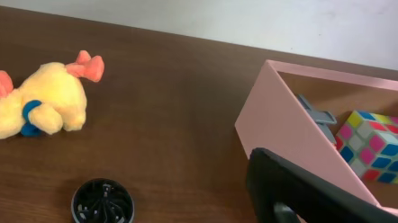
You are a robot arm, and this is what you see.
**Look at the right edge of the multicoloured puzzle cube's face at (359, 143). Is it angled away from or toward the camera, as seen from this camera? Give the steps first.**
Normal (right, down, forward): x=-0.95, y=-0.08, z=-0.30
Result: Toward the camera.

